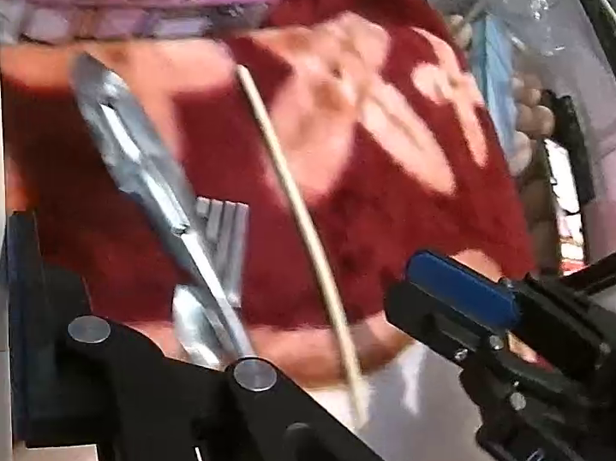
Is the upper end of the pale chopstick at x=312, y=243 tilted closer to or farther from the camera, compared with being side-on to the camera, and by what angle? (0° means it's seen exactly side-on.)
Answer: 0°
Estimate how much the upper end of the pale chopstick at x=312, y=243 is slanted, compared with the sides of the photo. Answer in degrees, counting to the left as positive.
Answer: 20
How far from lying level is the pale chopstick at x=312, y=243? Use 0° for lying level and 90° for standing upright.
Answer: 1°
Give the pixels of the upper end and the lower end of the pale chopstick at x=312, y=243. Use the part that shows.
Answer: x=236, y=65 and x=365, y=426
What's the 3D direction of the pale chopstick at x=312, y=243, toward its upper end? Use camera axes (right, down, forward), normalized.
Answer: [-0.39, -0.92, 0.02]
